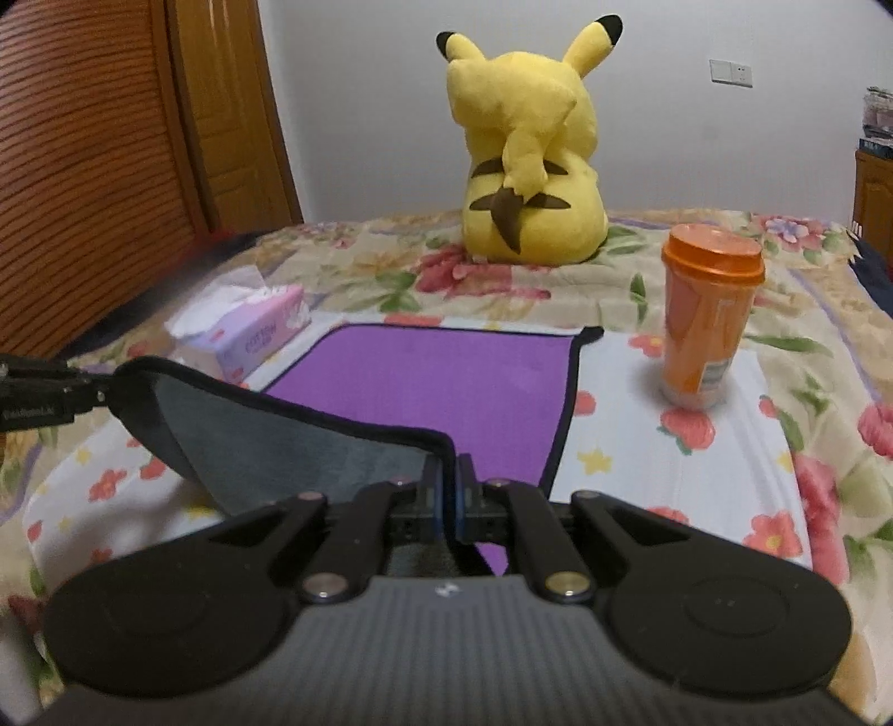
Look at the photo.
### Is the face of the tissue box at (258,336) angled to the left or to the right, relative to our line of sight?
Right

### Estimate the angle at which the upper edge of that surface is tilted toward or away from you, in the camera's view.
Toward by 8 degrees

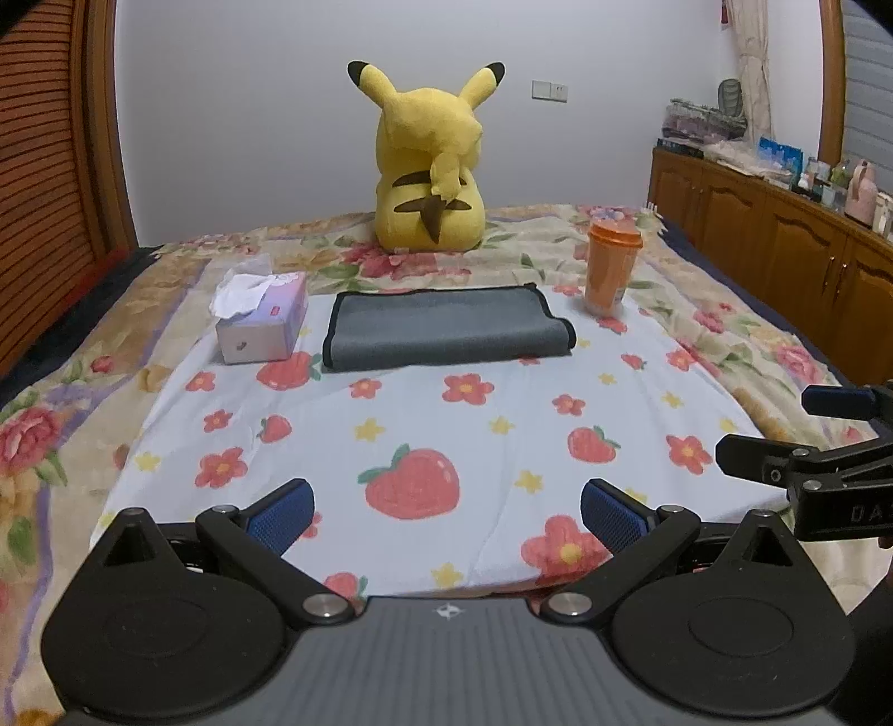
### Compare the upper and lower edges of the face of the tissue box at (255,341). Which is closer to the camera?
Upper

